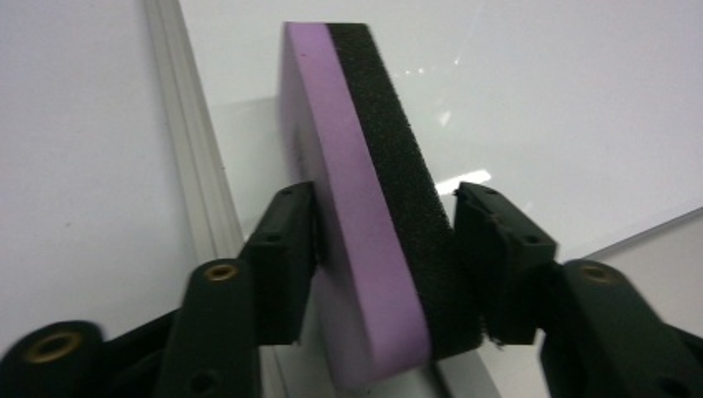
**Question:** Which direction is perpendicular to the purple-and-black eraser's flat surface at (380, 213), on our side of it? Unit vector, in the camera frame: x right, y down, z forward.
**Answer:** x=0.17, y=-0.47, z=-0.87

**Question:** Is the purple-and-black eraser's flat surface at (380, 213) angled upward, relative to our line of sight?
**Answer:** yes

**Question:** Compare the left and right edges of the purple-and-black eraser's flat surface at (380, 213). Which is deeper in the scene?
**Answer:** right

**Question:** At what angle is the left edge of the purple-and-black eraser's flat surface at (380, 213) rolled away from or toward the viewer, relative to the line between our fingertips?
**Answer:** toward by 10 degrees

